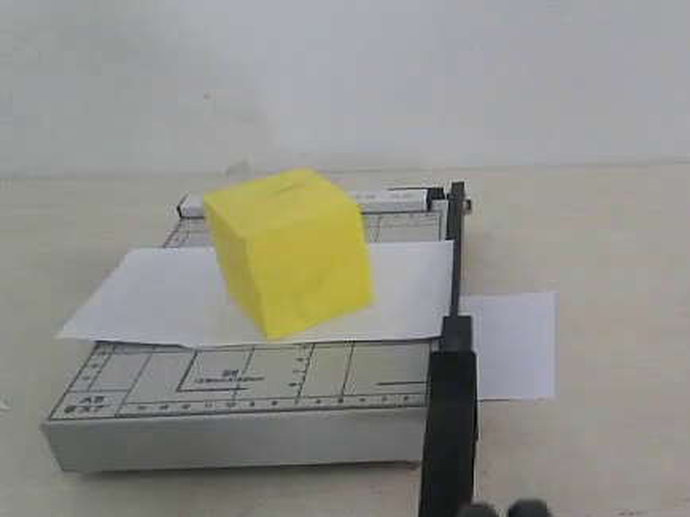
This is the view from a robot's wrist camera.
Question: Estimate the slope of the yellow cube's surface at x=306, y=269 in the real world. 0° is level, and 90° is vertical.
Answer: 90°

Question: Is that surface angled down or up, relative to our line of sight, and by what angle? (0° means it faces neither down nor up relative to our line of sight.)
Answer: 26° down

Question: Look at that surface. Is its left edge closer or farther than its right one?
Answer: closer

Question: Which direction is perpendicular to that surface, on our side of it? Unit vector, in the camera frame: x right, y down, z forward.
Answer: (0.43, 0.39, -0.82)

